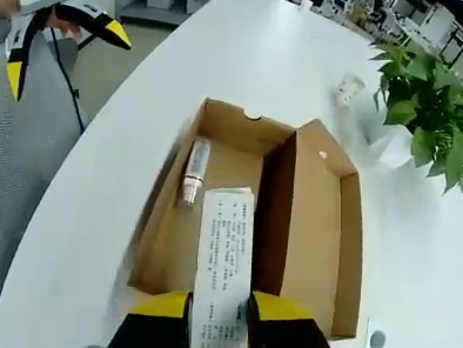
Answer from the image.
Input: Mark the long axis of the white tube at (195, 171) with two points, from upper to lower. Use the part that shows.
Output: (204, 138) and (186, 204)
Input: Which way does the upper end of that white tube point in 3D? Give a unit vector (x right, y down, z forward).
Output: [0.16, -0.83, 0.54]
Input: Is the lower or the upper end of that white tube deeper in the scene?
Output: upper
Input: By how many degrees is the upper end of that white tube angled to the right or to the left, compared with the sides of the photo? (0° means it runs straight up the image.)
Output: 16° right
